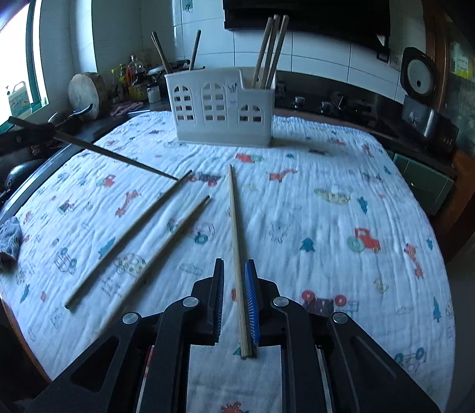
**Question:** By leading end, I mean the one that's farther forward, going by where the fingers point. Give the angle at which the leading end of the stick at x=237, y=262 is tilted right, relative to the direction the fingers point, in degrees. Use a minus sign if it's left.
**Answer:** -4

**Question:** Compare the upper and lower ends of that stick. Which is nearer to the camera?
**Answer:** Lower

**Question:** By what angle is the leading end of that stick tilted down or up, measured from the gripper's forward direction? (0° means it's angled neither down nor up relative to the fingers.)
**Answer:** 32 deg up

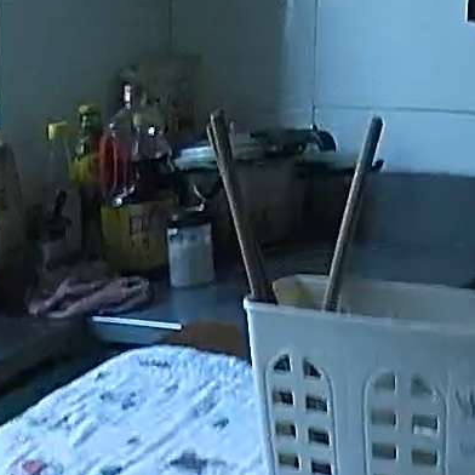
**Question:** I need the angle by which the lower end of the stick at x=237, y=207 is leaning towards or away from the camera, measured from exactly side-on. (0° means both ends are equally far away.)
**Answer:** 6 deg towards

